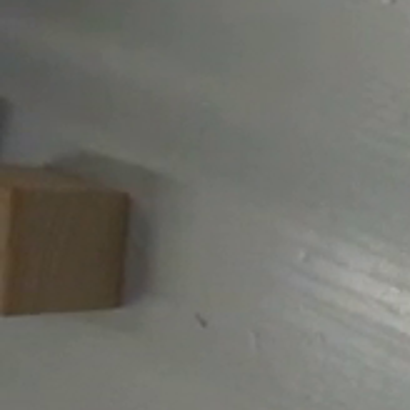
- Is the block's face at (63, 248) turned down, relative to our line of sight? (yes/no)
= Yes.
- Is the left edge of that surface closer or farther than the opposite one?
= Closer.
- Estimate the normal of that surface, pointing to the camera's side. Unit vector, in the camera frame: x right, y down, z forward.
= (0.62, 0.18, -0.76)
